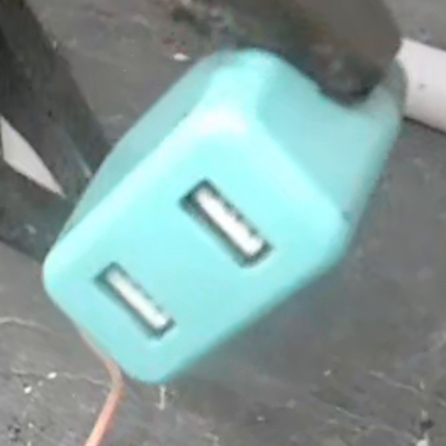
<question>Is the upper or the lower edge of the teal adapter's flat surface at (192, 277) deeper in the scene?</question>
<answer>the lower edge</answer>
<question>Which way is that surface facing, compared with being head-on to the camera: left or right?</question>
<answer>left</answer>
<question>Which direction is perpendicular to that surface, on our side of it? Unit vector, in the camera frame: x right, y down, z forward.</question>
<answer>(-0.27, 0.48, -0.83)</answer>
